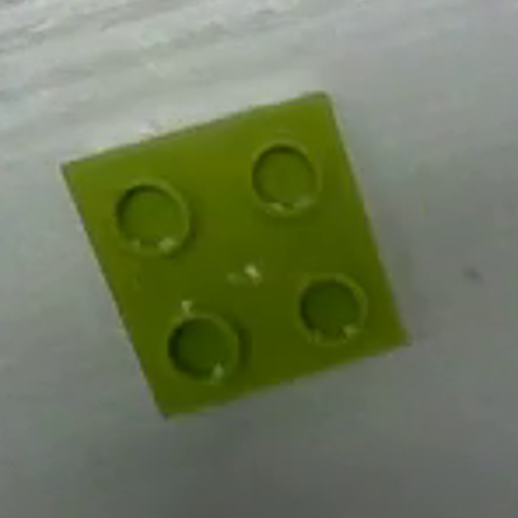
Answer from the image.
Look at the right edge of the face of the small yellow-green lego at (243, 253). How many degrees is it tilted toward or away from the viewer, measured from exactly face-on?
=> away from the viewer by 2°
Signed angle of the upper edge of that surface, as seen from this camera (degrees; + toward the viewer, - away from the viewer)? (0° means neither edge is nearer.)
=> 7
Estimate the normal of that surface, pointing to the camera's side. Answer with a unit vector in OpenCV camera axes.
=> [0.04, 0.12, -0.99]
